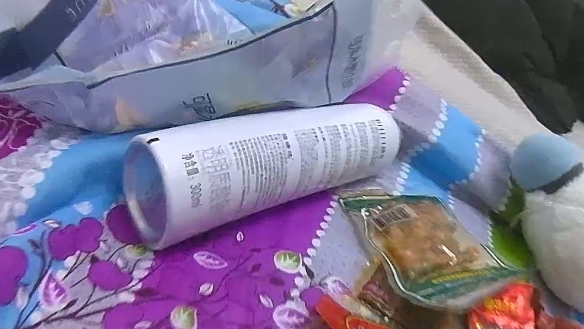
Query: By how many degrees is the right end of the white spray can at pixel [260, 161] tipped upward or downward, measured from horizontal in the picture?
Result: 15 deg up
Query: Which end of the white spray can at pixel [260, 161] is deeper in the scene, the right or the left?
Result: right
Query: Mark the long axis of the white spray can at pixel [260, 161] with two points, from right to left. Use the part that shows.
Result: [399, 131] and [127, 205]
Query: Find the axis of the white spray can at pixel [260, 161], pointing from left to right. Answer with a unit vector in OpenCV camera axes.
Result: [0.72, -0.18, 0.68]
